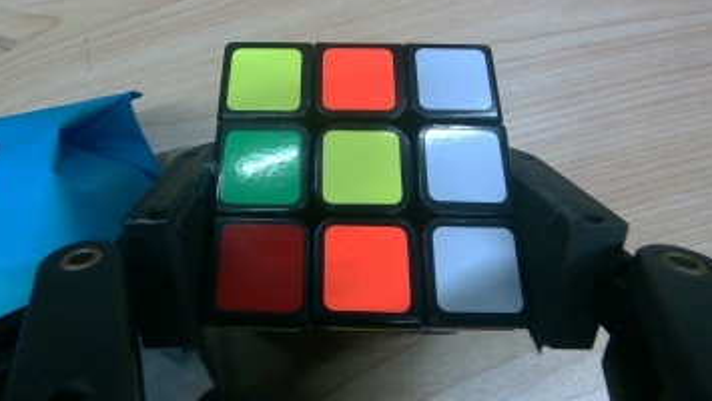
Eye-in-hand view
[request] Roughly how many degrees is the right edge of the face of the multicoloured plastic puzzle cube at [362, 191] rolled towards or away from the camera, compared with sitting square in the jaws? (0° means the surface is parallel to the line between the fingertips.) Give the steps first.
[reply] Normal (right, down, forward): [0.08, -0.28, -0.96]
Line between the fingertips: [1.00, 0.00, 0.10]
Result: 1 degree towards the camera
